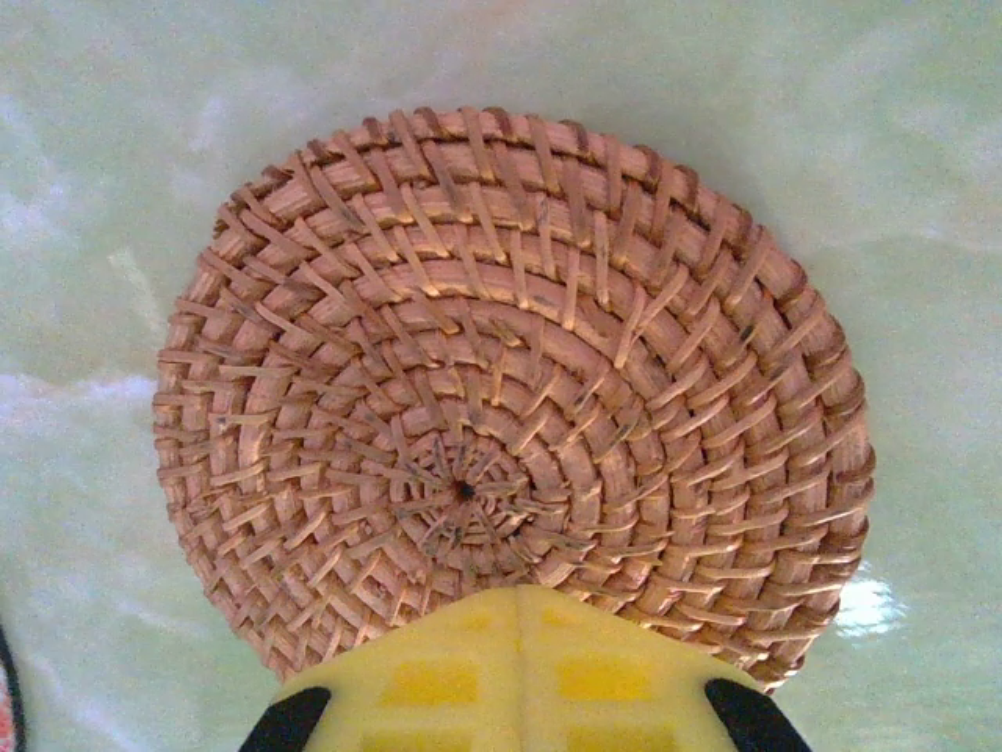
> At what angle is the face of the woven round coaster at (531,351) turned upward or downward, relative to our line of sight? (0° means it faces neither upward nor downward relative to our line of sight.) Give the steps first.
Normal (right, down, forward): x=-0.16, y=0.26, z=-0.95
Result: 13° downward
